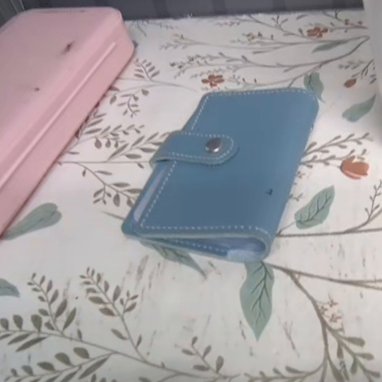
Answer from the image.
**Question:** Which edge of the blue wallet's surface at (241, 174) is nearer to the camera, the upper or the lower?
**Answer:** Lower.

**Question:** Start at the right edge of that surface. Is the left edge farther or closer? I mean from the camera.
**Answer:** Farther.

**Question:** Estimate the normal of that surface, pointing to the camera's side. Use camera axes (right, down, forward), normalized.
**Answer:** [-0.33, -0.71, -0.63]

